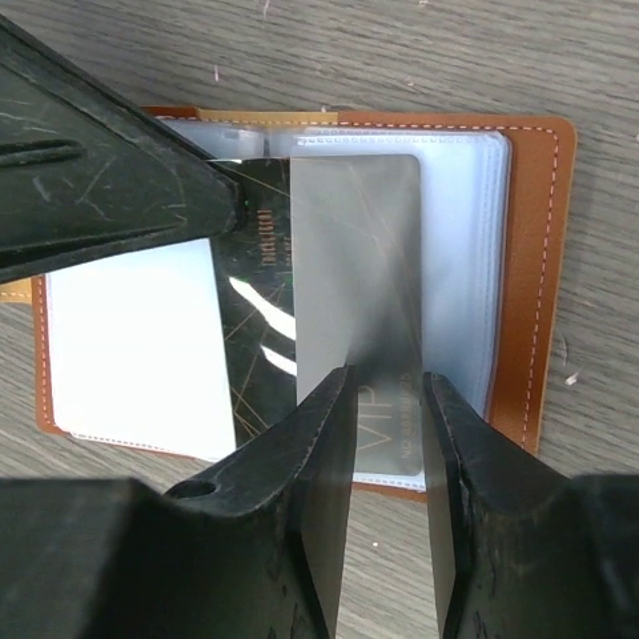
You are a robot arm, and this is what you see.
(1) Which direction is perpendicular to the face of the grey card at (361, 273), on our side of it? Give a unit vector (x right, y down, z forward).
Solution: x=-0.28, y=0.26, z=-0.92
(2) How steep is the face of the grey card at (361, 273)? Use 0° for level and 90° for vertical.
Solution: 10°.
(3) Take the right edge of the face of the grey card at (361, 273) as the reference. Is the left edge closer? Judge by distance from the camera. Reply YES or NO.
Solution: NO
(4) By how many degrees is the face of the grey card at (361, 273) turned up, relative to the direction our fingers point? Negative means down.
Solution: 35
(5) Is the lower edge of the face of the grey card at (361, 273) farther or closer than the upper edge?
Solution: Farther.
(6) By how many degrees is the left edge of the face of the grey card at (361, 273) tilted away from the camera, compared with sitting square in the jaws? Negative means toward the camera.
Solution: 9
